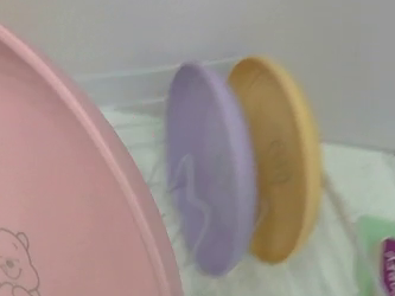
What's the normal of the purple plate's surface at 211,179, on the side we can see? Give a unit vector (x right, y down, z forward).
x=-0.93, y=0.13, z=-0.34
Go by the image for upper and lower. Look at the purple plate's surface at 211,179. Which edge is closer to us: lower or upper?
The upper edge
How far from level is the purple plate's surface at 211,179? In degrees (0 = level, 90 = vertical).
86 degrees
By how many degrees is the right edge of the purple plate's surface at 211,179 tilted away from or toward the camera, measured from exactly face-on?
69 degrees toward the camera
